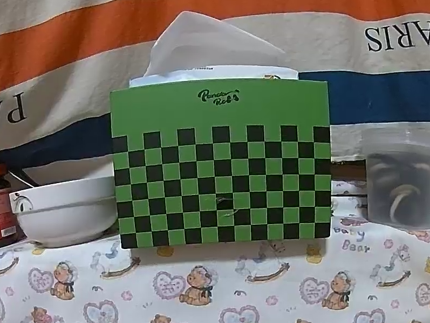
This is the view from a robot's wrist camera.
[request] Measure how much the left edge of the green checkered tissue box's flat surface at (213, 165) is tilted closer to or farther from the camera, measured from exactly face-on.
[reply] 0 deg
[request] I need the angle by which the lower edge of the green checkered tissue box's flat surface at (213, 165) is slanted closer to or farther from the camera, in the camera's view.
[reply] 0 deg
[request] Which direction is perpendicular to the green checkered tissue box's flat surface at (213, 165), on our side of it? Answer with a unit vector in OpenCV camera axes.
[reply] (0.01, -0.01, -1.00)
